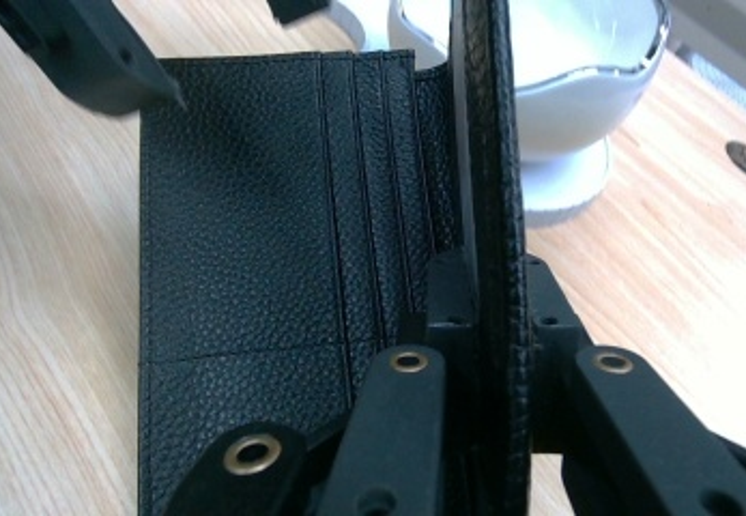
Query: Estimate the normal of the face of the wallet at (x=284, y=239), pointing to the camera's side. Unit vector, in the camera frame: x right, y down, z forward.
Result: [-0.03, -0.19, -0.98]
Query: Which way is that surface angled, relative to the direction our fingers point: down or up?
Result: up
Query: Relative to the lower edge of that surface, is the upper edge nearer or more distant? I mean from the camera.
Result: more distant
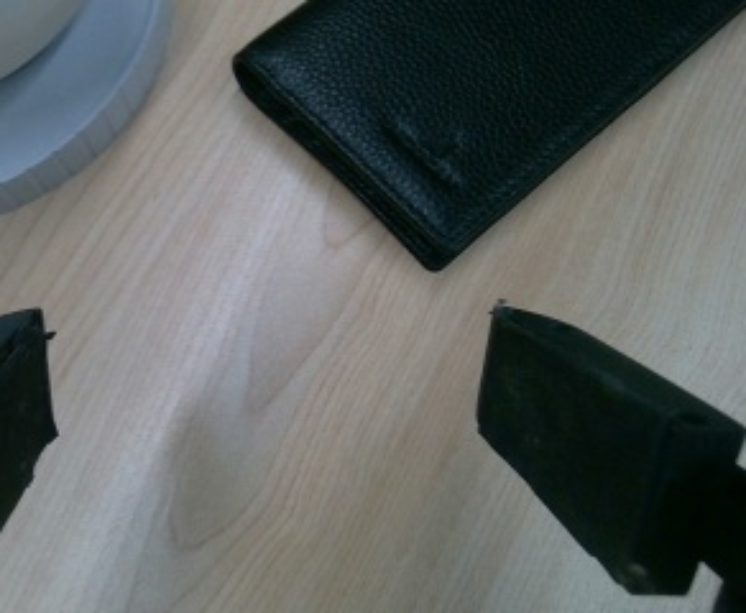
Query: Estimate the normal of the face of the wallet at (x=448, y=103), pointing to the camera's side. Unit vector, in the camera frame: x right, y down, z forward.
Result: [0.21, -0.27, -0.94]
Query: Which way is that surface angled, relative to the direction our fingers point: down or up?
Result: up
